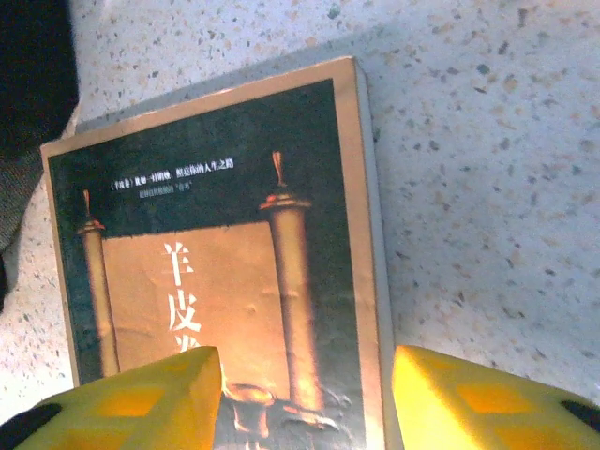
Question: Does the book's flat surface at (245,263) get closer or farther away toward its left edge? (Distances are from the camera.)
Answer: Farther away

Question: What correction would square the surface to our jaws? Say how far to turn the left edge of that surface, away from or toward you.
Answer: Turn it 22° toward me

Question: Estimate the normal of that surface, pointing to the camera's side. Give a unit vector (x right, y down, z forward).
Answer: [-0.40, 0.06, -0.92]

